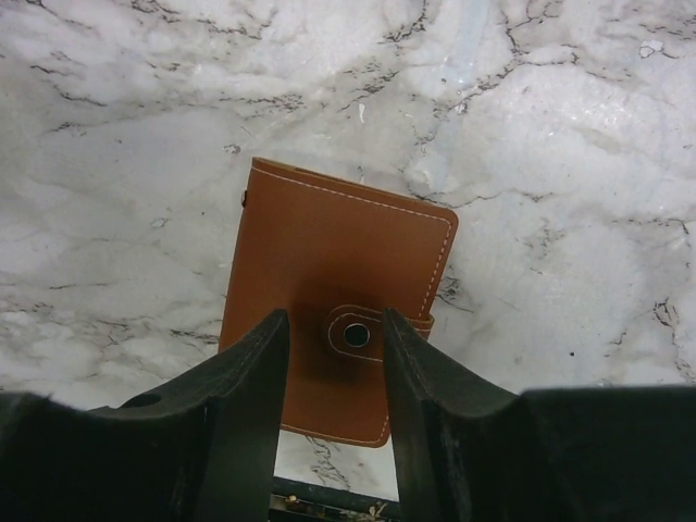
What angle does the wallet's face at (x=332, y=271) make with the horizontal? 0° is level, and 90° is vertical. 1°
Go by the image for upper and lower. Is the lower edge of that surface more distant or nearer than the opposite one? more distant
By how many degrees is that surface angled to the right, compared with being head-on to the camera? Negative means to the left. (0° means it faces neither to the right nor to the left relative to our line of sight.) -5
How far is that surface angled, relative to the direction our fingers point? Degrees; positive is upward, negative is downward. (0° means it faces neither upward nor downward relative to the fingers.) 34
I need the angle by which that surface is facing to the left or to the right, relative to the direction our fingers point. 3° left
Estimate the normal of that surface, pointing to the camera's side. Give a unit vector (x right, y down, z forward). [-0.05, 0.27, -0.96]
